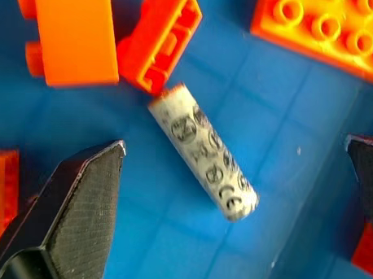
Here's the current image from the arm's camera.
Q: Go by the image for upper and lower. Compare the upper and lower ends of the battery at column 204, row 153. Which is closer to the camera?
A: upper
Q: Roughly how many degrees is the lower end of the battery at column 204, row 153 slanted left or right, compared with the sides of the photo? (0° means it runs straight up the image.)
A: 33 degrees right
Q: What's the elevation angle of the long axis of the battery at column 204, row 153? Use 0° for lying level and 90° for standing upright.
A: 0 degrees
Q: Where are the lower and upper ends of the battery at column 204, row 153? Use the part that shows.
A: column 245, row 216 and column 165, row 91
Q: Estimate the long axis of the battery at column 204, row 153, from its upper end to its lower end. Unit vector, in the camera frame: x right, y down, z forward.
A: [0.53, 0.82, 0.22]
